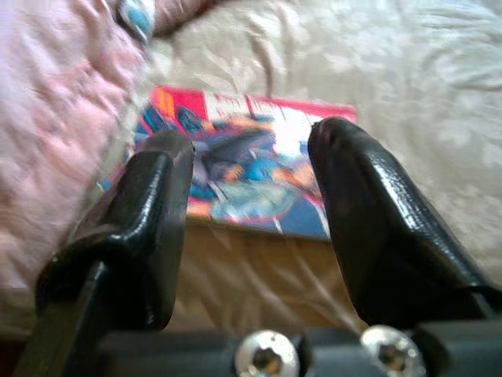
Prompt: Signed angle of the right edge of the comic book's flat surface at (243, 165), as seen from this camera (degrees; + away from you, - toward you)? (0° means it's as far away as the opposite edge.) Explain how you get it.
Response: Normal (right, down, forward): x=0.04, y=-0.56, z=-0.83
Result: 1

